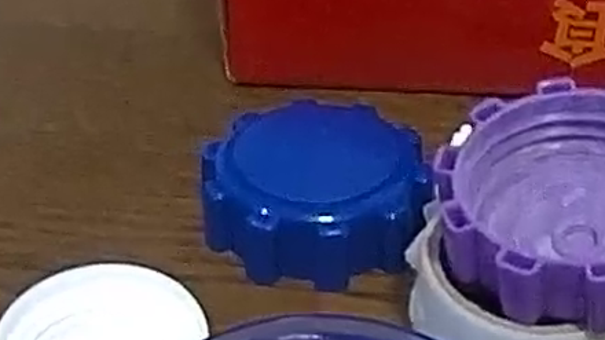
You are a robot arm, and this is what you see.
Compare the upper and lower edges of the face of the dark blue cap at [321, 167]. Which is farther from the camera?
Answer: the upper edge
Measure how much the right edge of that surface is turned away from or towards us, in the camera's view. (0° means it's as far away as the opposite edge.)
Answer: 0 deg
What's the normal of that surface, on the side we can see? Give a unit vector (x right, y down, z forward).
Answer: x=-0.01, y=-0.81, z=-0.59
